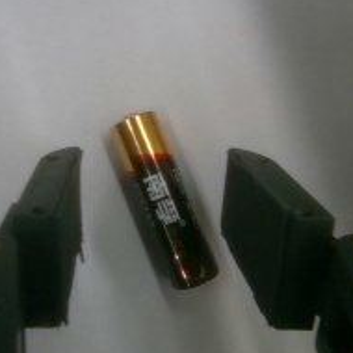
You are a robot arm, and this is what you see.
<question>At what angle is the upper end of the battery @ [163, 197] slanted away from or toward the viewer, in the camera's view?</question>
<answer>Away by 3 degrees.</answer>
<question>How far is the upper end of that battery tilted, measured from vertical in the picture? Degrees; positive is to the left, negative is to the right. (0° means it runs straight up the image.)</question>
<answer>22</answer>
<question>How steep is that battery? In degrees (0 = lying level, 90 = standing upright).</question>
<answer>6 degrees.</answer>
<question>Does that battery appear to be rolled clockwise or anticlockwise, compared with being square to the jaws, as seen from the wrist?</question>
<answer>Anticlockwise.</answer>
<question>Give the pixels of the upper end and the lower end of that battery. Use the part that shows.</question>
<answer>[129, 115] and [199, 284]</answer>
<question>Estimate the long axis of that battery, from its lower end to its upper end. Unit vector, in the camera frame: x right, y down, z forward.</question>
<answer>[-0.38, -0.92, 0.09]</answer>
